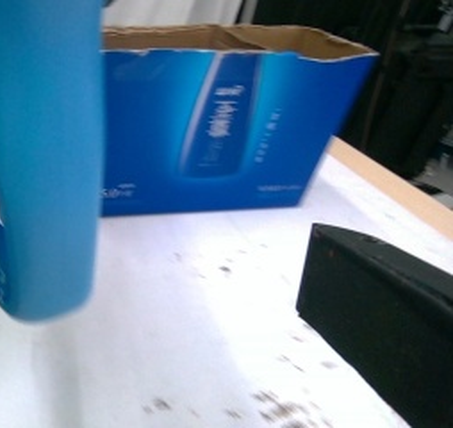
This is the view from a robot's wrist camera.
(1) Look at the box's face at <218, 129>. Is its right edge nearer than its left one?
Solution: no
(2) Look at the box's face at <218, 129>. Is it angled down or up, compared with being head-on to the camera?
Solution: down
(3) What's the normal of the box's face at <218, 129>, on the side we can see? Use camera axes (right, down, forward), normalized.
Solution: (0.39, 0.60, -0.69)
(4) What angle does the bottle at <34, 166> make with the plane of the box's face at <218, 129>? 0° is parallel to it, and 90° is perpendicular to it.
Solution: 12 deg
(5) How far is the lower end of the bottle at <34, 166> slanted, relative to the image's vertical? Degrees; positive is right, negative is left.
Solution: 1
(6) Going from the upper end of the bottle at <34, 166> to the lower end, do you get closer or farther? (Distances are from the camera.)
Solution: farther
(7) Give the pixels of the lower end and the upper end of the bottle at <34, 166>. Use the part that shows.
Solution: <38, 319> and <30, 0>
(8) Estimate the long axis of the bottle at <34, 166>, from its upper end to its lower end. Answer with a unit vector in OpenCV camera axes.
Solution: (-0.18, 0.90, 0.40)
